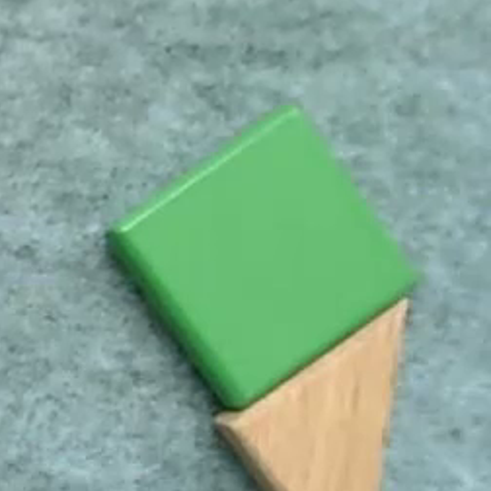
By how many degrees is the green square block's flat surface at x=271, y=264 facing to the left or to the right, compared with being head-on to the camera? 25° right
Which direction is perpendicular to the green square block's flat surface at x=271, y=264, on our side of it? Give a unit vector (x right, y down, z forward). (0.39, -0.08, -0.92)
